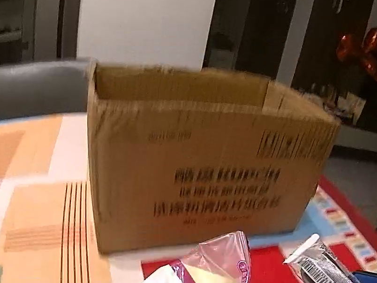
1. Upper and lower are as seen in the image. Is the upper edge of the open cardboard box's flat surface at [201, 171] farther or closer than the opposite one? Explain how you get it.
Normal (right, down, forward): x=0.27, y=0.46, z=-0.85
Result: closer
